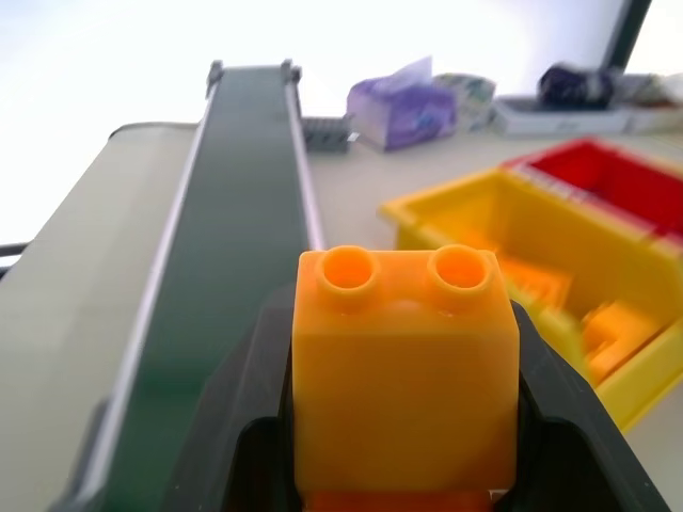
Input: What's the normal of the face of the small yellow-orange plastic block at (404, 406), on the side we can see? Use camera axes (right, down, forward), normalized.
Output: x=-0.03, y=0.10, z=-0.99
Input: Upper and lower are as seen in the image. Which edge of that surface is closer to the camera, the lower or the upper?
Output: upper
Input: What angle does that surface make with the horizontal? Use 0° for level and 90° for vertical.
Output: 59 degrees
